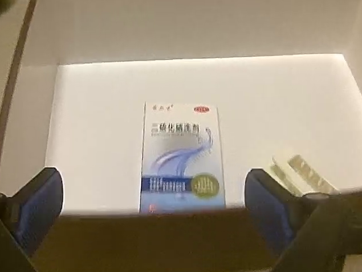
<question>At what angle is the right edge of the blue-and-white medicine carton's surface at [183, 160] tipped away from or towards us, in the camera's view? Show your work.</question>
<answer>Normal (right, down, forward): x=0.06, y=-0.60, z=-0.80
Result: away from us by 4°</answer>
